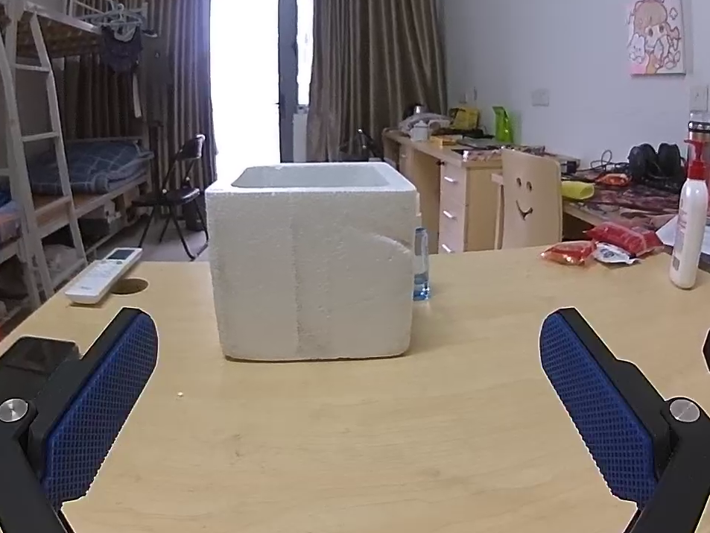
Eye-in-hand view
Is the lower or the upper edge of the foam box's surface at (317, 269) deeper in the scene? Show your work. Normal (right, down, forward): [0.10, 0.36, -0.93]
Result: Lower.
